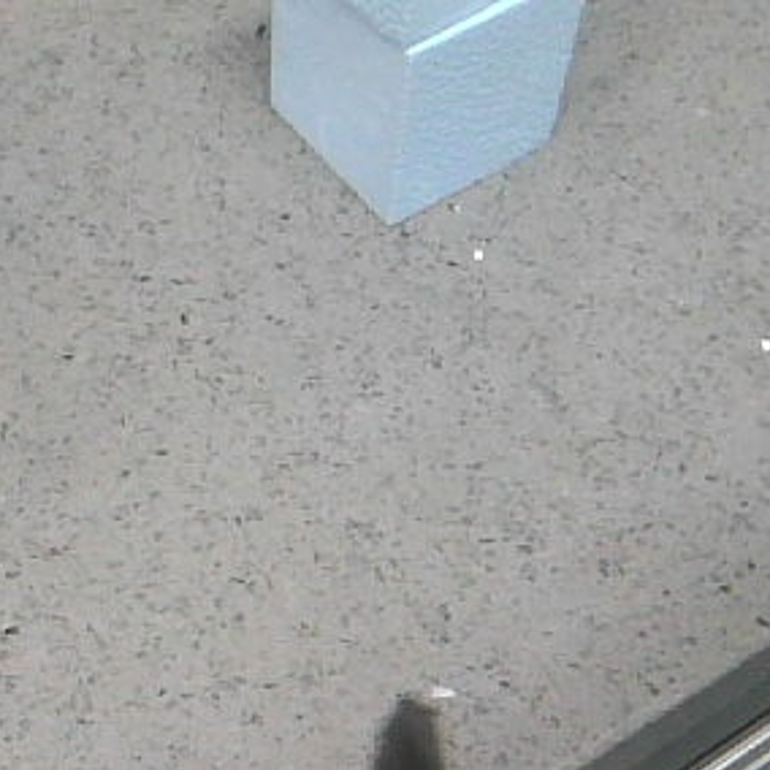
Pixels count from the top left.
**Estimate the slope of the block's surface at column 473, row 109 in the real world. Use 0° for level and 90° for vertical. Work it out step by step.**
Normal (right, down, forward): (0.61, 0.66, -0.45)
Up: (0.09, -0.61, -0.79)
Result: 90 deg.

